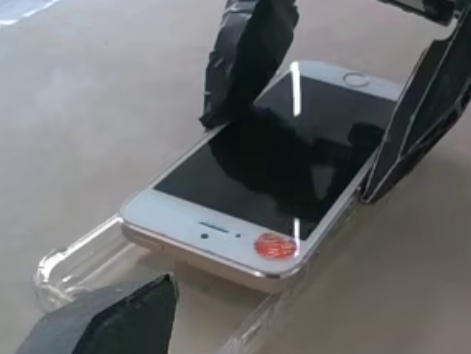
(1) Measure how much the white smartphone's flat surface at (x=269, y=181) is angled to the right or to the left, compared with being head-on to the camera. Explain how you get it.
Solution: Normal (right, down, forward): [-0.04, -0.80, -0.60]
Result: 1 degree left
